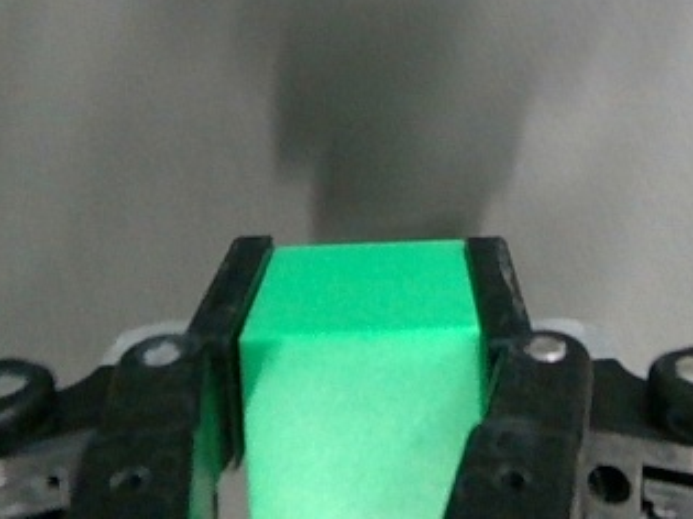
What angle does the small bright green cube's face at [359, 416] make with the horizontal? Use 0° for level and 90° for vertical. 8 degrees
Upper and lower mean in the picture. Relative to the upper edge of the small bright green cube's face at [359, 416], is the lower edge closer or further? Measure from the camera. further
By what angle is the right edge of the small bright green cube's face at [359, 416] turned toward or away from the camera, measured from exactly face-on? toward by 2 degrees
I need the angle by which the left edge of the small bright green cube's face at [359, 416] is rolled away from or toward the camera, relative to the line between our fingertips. toward by 2 degrees
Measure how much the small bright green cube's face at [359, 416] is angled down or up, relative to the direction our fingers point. up by 2 degrees
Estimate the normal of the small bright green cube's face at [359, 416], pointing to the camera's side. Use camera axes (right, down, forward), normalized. [-0.06, 0.34, -0.94]
